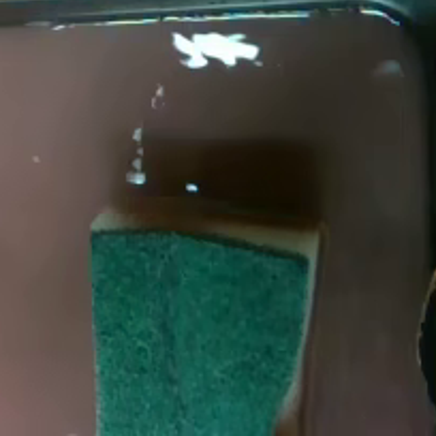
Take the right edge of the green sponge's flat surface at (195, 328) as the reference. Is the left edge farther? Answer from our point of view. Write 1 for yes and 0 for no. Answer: 1
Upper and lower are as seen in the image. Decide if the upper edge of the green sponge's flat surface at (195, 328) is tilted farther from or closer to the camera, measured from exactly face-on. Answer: closer
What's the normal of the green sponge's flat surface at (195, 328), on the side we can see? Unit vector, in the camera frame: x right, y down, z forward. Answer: [-0.12, 0.32, -0.94]
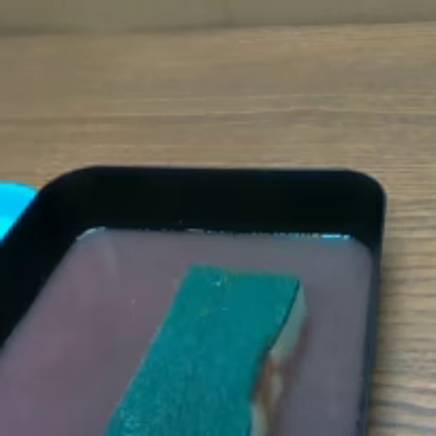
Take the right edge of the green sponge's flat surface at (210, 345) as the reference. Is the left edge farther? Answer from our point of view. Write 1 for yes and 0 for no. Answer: 1
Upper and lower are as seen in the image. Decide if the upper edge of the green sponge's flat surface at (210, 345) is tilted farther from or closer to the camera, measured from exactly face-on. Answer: farther
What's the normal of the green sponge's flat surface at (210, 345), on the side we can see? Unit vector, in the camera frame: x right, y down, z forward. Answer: [-0.15, -0.78, -0.60]
